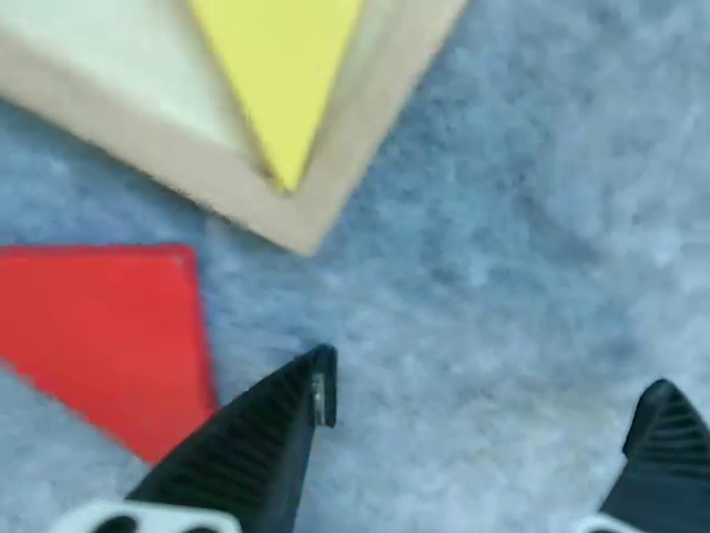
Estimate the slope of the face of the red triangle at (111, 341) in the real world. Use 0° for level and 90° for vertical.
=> 2 degrees
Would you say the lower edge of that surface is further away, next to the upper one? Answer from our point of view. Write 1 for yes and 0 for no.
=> 1
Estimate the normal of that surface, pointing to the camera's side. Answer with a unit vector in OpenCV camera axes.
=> [-0.04, 0.39, -0.92]
